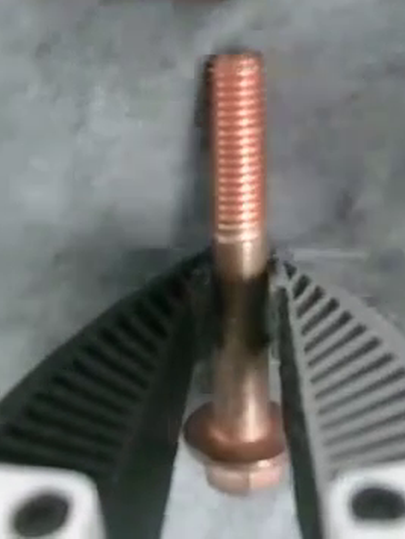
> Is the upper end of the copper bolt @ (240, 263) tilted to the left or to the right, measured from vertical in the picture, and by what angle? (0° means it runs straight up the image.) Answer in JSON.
{"direction": "left", "degrees": 1}
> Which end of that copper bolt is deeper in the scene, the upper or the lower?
Lower.
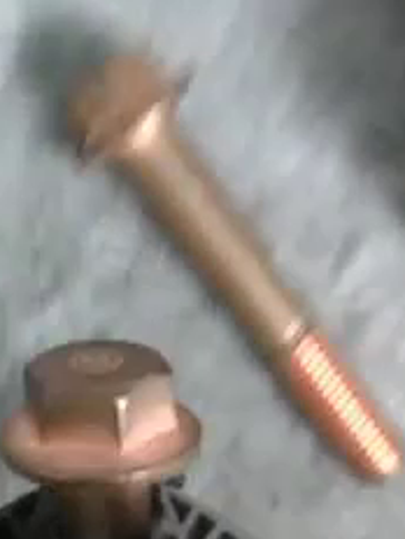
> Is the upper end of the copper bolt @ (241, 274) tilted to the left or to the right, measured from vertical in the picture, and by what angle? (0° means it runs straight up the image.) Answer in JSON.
{"direction": "left", "degrees": 37}
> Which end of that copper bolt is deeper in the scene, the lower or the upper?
Lower.
